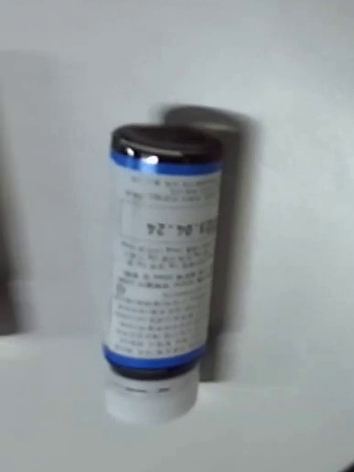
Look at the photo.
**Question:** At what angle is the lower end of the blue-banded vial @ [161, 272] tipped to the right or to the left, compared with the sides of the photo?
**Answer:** left by 4 degrees

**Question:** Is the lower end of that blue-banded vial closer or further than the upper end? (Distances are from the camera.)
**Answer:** further

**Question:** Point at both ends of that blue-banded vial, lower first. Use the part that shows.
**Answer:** [150, 423] and [171, 125]

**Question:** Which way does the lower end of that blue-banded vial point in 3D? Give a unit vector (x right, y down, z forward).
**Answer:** [-0.06, 0.93, 0.37]

